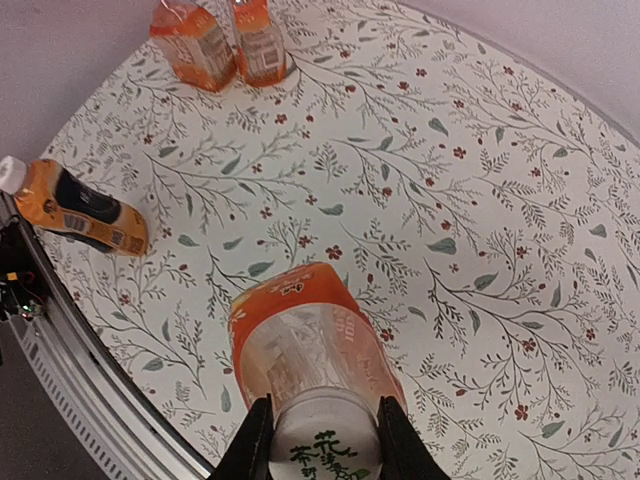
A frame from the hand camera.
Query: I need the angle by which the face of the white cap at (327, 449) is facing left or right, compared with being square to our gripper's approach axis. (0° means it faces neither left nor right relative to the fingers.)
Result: 0°
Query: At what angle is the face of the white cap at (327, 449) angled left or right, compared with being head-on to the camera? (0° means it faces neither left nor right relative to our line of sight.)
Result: 0°
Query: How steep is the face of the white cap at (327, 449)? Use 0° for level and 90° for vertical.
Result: 18°
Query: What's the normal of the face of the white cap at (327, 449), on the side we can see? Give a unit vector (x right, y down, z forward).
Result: [-0.02, 0.00, -1.00]
